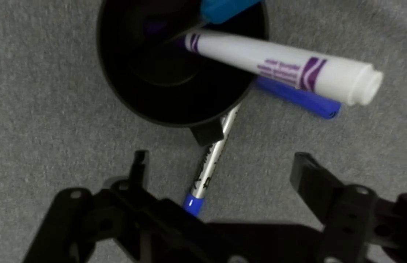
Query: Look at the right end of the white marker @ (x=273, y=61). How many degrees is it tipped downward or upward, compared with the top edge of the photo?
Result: 17 degrees downward
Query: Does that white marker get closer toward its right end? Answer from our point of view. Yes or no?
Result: yes
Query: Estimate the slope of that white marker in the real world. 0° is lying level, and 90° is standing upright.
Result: 56 degrees
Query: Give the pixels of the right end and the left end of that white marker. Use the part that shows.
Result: (x=376, y=92) and (x=186, y=35)
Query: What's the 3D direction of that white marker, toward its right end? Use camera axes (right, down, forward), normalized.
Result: [0.69, 0.43, -0.57]
